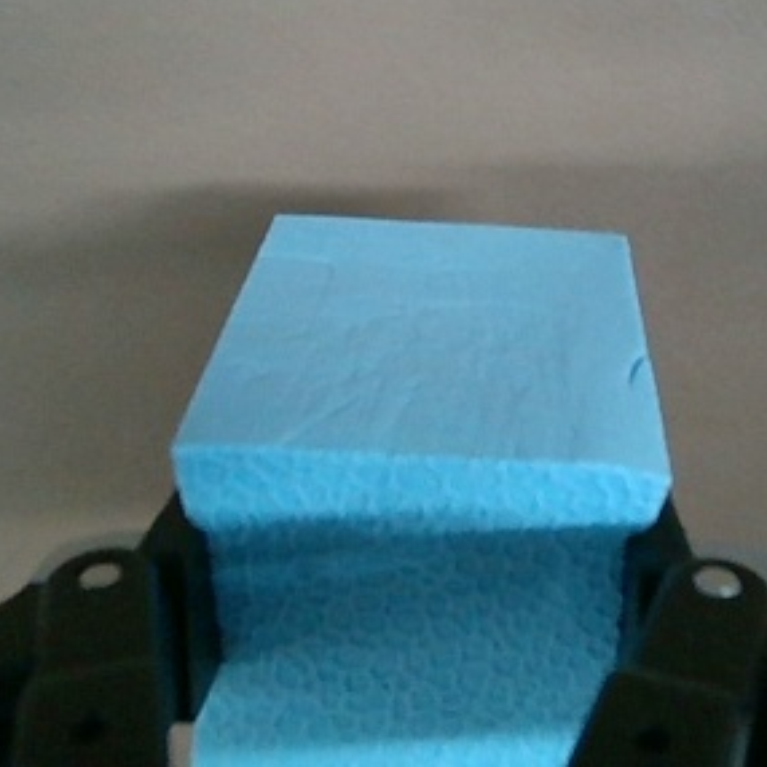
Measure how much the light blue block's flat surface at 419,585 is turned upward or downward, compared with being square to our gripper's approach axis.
13 deg down

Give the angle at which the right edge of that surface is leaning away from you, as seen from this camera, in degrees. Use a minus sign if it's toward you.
-2

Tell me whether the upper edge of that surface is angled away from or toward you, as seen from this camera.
Toward

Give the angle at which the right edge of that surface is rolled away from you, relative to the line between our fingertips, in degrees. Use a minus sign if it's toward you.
2

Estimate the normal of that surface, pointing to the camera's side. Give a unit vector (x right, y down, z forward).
x=-0.06, y=0.51, z=-0.86

